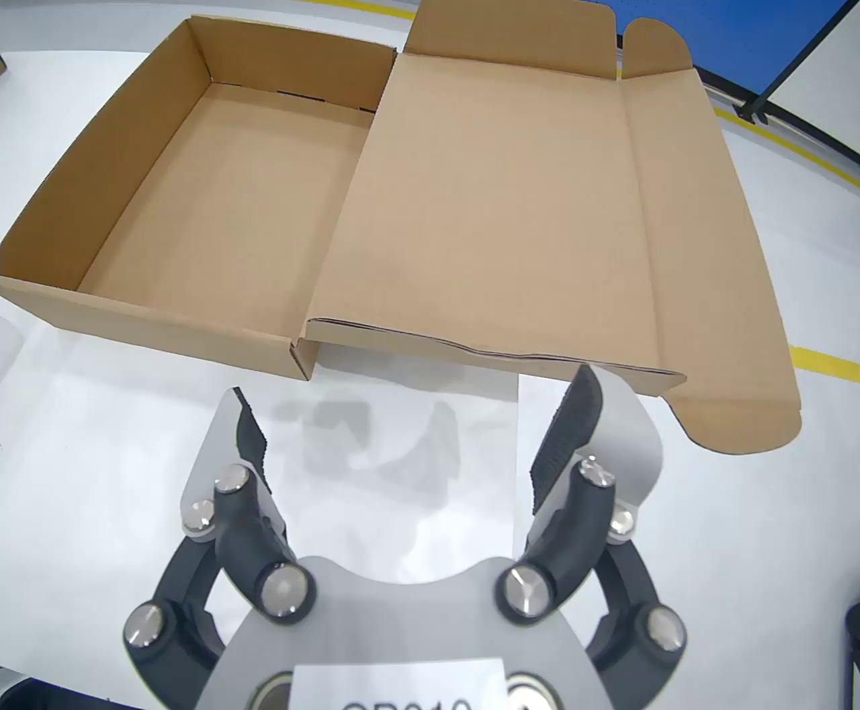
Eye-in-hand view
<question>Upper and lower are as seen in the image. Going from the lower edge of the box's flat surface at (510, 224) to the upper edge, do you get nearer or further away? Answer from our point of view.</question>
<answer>Further away</answer>
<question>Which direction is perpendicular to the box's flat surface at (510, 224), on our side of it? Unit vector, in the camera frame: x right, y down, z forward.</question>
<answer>(0.04, -0.32, -0.95)</answer>
